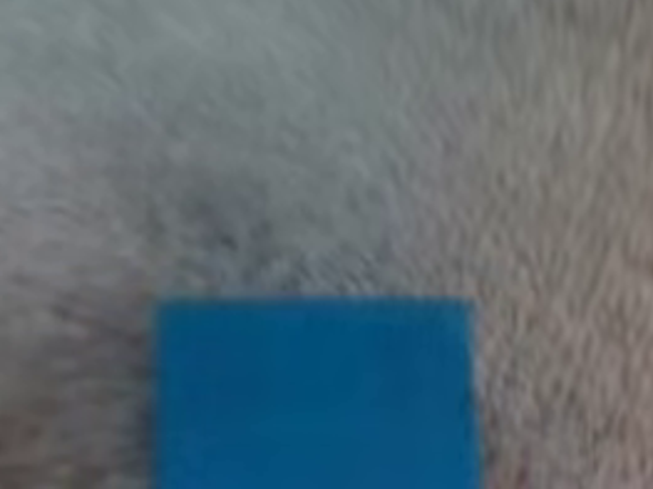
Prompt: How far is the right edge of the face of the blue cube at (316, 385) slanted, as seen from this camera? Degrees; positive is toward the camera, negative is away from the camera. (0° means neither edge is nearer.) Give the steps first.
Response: Normal (right, down, forward): [0.11, -0.14, -0.98]
Result: -6

